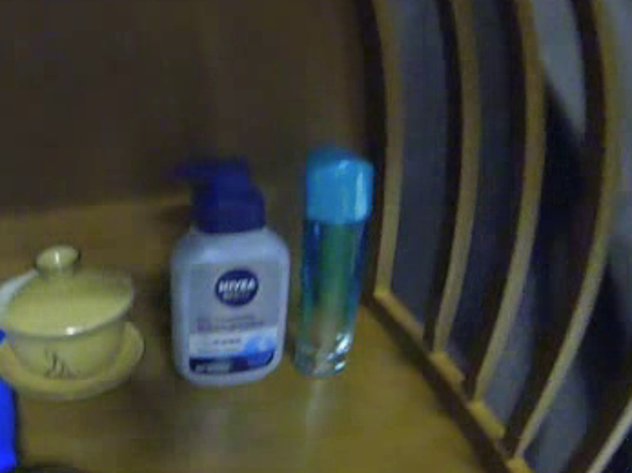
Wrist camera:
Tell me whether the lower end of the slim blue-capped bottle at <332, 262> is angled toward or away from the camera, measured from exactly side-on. away from the camera
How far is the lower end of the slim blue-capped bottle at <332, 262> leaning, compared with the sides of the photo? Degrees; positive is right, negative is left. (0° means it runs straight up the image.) -5
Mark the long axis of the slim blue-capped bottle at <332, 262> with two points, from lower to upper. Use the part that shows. <315, 376> and <337, 148>
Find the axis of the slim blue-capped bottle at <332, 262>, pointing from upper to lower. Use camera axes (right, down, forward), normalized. [-0.07, 0.91, 0.42]
